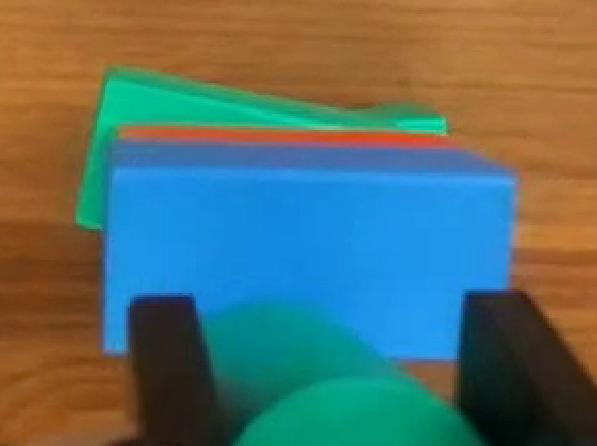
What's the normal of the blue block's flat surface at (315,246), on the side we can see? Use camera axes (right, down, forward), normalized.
[0.13, 0.17, -0.98]
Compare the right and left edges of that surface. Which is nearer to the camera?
left
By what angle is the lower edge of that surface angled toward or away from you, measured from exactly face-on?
away by 11 degrees
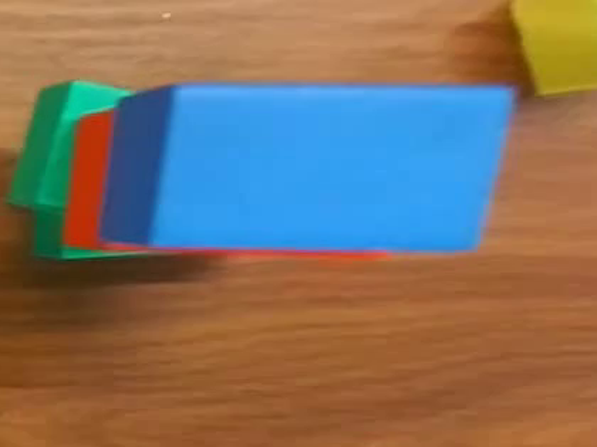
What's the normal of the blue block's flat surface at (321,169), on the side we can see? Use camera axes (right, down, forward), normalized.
[0.45, 0.07, -0.89]
